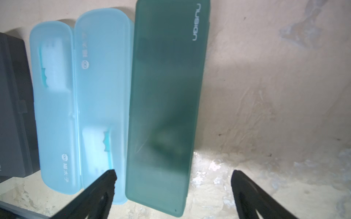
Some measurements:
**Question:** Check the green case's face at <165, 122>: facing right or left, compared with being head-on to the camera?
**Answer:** left

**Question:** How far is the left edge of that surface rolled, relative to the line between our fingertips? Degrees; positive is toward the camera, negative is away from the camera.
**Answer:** -15

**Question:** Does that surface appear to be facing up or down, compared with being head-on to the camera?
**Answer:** down

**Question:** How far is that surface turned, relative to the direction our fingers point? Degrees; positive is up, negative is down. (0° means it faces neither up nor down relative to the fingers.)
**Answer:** 21

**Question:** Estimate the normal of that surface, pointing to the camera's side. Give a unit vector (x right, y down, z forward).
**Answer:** x=-0.25, y=0.09, z=-0.97

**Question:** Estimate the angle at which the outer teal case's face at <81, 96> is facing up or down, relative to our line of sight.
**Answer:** down by 5 degrees

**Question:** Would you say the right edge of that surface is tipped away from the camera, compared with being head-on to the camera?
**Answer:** nope

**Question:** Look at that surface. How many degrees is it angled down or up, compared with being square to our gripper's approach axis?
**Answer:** up by 19 degrees

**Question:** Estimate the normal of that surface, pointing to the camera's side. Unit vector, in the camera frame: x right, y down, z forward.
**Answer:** x=-0.20, y=0.12, z=-0.97

